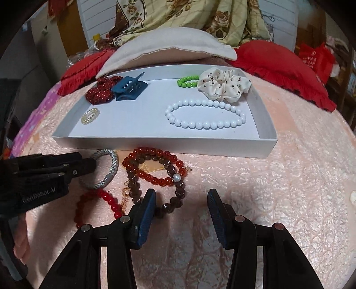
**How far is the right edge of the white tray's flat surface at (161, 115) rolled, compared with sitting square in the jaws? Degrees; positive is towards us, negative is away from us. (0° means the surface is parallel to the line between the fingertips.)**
5

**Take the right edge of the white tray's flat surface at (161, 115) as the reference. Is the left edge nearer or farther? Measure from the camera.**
Farther

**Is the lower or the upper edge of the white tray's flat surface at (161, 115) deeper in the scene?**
The upper edge

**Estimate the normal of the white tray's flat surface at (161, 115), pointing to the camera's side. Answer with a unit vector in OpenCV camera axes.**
[-0.10, -0.62, -0.78]

